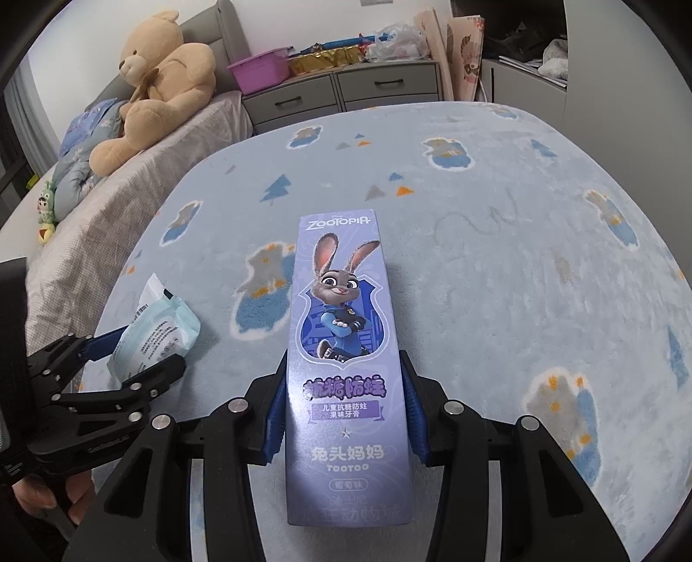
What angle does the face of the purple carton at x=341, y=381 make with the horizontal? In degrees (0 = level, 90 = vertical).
8°.

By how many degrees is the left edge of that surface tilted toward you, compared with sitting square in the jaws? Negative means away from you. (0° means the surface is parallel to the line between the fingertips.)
-5

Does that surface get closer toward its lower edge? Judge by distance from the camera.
Yes.

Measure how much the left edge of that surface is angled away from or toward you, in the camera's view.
6° away.

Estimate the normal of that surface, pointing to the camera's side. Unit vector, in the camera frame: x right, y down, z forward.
x=-0.08, y=-0.58, z=-0.81

